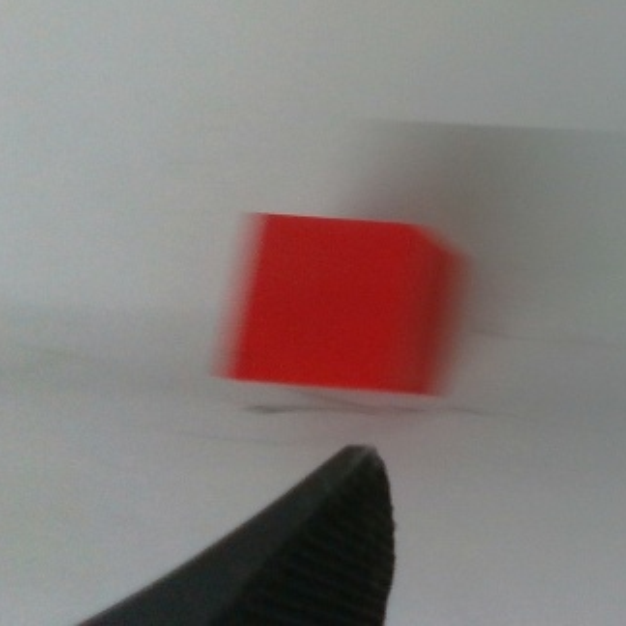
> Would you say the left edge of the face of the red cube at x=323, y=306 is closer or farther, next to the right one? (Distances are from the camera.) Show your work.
Normal (right, down, forward): x=-0.33, y=-0.06, z=-0.94
Result: Farther
